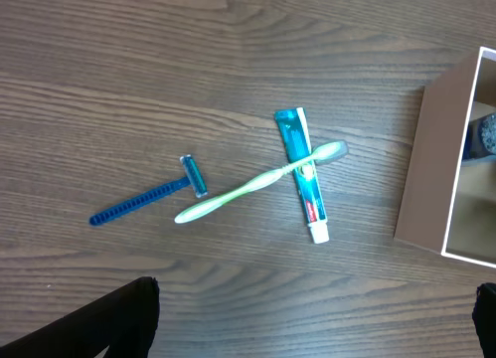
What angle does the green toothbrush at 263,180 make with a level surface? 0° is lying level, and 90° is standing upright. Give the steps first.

Ends: left 175,221; right 346,142
Axis, right to left (right, down, forward): (-0.90, 0.42, 0.10)
Up: (-0.06, -0.06, -1.00)
Result: 4 deg.

